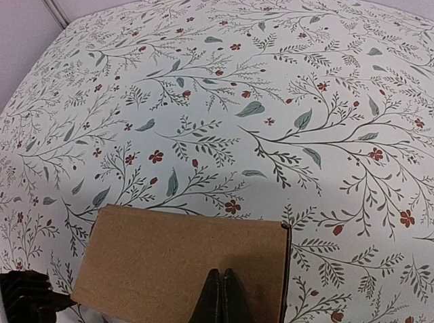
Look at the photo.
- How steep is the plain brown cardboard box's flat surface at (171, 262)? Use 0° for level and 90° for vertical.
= 8°.
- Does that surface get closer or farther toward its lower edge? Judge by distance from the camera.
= Closer.
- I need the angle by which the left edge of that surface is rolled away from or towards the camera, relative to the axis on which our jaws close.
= 7° away.
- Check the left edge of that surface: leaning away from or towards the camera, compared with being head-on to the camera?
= Away.
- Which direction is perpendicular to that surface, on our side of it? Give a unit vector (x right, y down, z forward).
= [-0.14, -0.55, -0.82]
